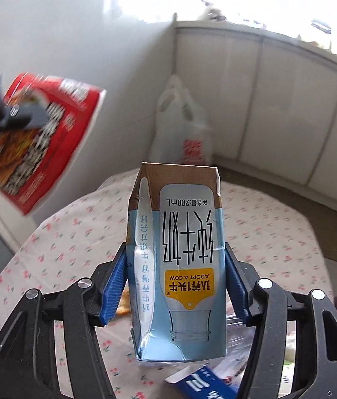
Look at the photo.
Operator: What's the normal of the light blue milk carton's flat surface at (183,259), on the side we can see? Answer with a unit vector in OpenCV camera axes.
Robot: [0.01, -0.30, -0.95]
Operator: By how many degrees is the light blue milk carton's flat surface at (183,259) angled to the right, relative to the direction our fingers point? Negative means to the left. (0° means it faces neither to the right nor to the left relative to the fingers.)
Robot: 3
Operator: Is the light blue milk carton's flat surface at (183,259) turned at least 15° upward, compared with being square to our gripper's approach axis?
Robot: Yes
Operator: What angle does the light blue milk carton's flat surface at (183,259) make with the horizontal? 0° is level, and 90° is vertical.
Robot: 31°
